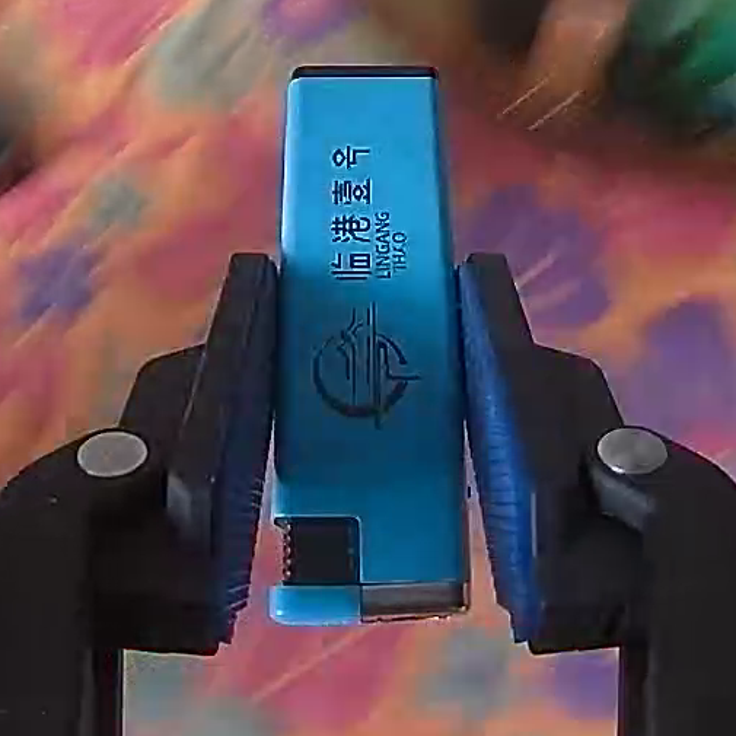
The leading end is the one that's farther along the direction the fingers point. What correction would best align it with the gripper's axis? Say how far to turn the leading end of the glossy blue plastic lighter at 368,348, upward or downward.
turn it down by 42°
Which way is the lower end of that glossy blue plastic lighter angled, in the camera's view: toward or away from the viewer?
toward
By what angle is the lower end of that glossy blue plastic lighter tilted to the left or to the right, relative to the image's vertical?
right by 1°
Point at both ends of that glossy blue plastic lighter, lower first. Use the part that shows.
371,626 and 364,67
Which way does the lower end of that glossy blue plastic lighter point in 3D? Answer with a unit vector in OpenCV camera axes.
[0.01, 0.98, -0.22]
